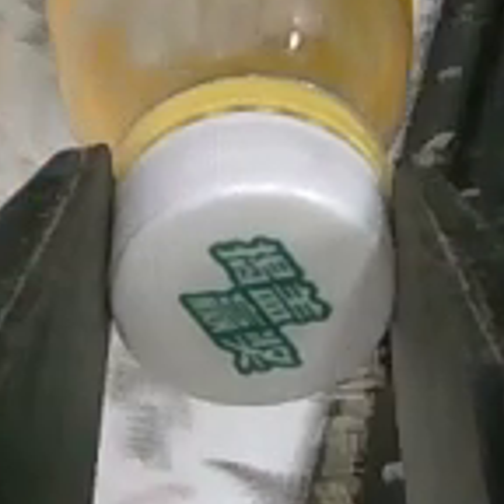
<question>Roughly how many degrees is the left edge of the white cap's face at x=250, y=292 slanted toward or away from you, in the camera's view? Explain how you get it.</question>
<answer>Normal (right, down, forward): [0.06, 0.53, -0.85]
Result: 4° toward</answer>
